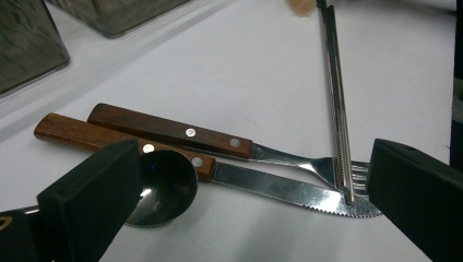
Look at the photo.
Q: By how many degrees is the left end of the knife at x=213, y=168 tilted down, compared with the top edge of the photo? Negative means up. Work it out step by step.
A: Ends: left x=40, y=116; right x=380, y=217
Result: -17
